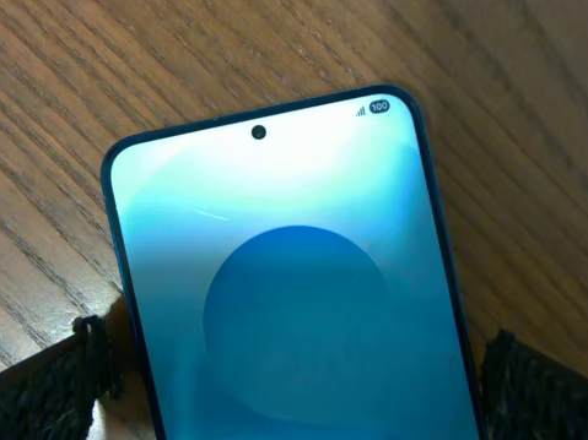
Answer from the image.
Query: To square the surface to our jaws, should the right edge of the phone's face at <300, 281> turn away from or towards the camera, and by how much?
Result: Turn it towards the camera by 2°
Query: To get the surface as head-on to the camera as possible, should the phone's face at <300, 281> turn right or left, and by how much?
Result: Turn it left by 3°
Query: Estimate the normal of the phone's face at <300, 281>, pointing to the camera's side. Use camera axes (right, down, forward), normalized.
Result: [0.03, 0.00, -1.00]
